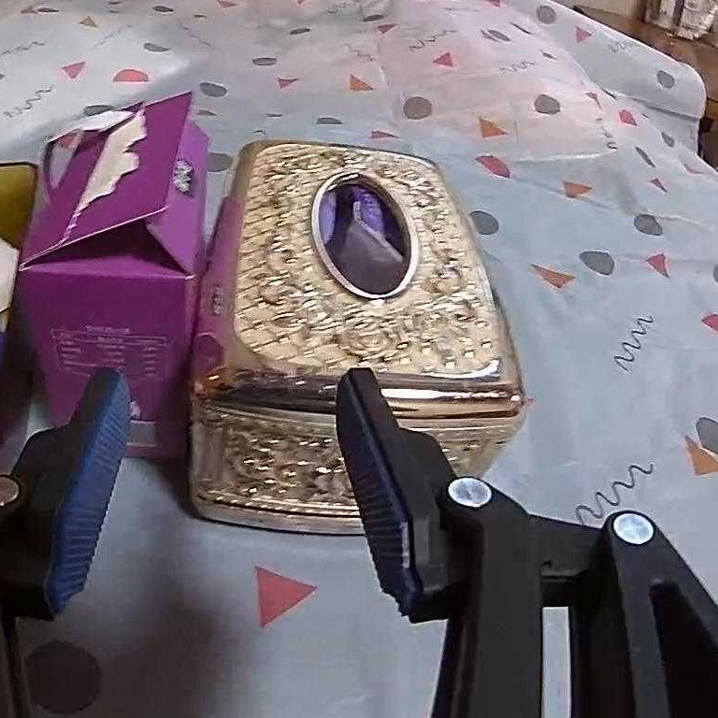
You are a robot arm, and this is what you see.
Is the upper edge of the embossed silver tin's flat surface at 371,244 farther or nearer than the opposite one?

Farther.

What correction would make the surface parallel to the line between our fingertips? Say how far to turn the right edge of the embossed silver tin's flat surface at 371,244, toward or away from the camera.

Turn it 3 deg toward the camera.

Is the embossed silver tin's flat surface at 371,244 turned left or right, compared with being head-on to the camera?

Right.

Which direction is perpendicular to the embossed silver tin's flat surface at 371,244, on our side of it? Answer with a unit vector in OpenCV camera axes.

x=0.20, y=-0.64, z=-0.74

